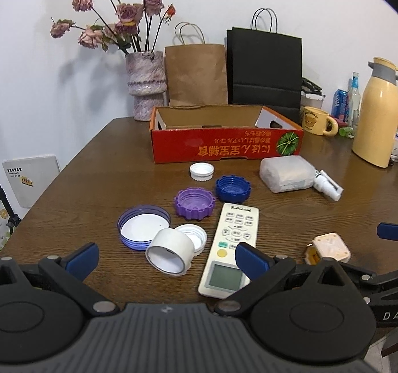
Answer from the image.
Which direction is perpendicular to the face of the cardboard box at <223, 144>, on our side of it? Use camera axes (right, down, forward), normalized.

[0.15, 0.58, -0.80]

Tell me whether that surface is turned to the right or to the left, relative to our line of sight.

Right.

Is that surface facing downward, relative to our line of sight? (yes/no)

Yes.

